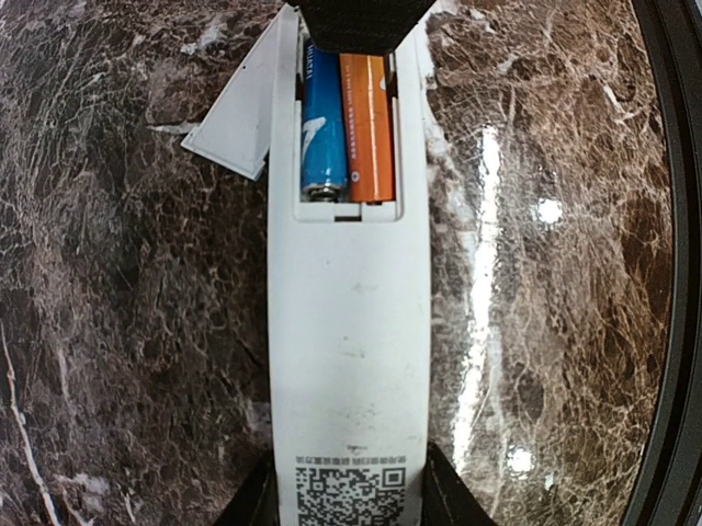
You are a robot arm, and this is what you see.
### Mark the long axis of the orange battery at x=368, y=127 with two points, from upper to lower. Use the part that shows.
x=362, y=52 and x=372, y=202

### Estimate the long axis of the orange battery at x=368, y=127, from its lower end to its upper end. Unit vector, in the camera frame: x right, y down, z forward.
[-0.04, -1.00, 0.01]

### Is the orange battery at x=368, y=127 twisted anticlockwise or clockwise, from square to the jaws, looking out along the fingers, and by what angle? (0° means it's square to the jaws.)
Anticlockwise by 1 degree

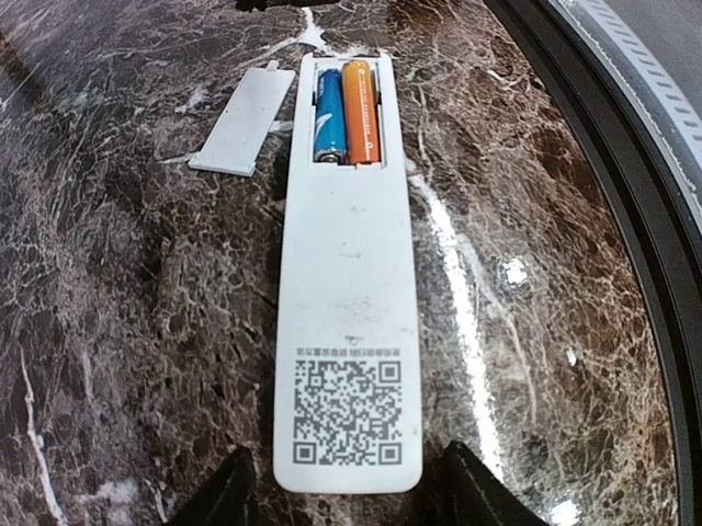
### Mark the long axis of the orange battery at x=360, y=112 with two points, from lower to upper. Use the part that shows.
x=365, y=163 and x=355, y=60

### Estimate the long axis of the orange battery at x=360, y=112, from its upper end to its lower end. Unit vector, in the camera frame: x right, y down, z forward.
[0.06, 0.96, -0.26]

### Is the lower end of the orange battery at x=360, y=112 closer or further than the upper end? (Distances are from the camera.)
Closer

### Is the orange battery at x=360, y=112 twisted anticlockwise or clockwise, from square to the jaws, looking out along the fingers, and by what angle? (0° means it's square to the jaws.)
Anticlockwise by 3 degrees

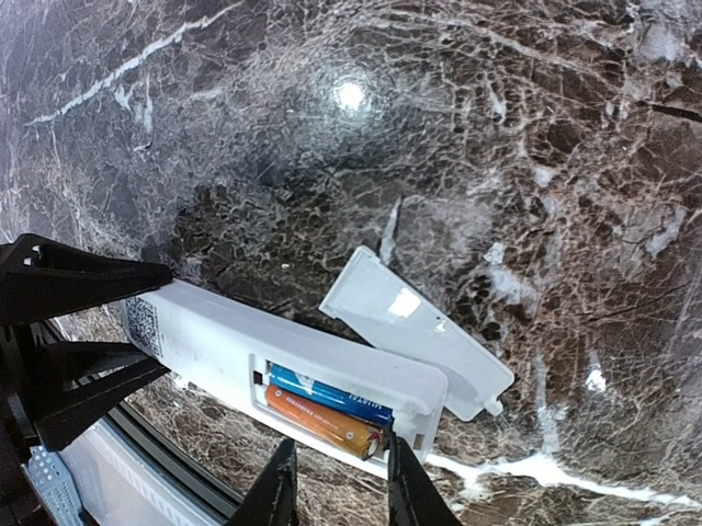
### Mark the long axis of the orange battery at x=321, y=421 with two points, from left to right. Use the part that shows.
x=265, y=392 and x=379, y=448

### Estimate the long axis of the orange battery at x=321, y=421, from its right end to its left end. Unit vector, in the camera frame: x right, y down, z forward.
[-0.87, -0.26, 0.42]

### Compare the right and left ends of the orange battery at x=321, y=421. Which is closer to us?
The right end

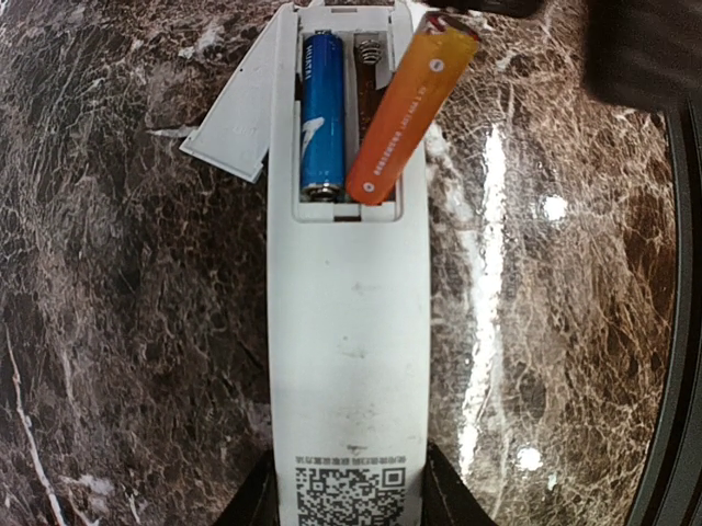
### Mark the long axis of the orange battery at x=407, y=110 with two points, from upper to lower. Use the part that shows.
x=454, y=18 and x=360, y=202

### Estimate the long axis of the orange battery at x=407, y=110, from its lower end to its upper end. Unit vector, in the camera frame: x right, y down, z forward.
[0.32, -0.56, -0.77]

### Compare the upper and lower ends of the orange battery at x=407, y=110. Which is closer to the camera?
The upper end

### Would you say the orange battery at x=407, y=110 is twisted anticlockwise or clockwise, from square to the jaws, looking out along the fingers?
Clockwise

